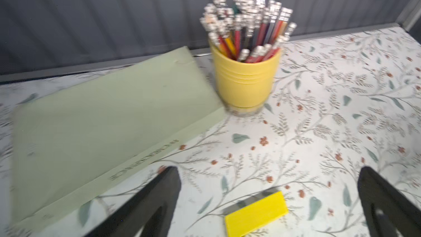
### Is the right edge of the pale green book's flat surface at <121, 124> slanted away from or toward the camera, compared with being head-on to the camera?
Toward the camera

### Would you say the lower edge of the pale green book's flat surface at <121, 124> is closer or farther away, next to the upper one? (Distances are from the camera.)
Closer

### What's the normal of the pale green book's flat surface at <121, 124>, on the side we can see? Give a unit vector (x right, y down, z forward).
[-0.09, -0.45, -0.89]

